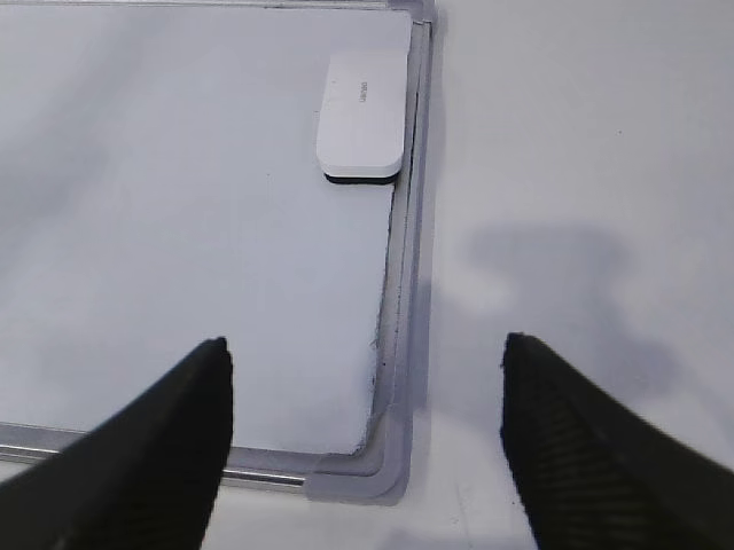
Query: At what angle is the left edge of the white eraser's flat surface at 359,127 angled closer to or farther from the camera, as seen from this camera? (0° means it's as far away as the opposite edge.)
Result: farther by 5 degrees
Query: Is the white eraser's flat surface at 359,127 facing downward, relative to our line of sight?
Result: no
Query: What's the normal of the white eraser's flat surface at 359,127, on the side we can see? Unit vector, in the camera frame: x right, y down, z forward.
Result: (-0.05, -0.50, -0.87)
